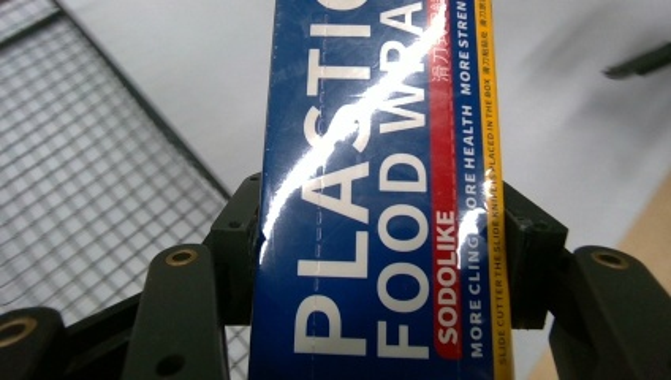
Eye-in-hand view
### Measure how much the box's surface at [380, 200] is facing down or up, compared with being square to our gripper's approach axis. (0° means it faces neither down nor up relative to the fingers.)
30 degrees up.

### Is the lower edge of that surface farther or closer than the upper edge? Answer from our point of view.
Closer.

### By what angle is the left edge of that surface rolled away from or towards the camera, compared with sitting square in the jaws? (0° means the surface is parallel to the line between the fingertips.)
2 degrees away from the camera.

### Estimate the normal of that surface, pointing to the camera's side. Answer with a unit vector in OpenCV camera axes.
x=-0.04, y=-0.22, z=-0.97

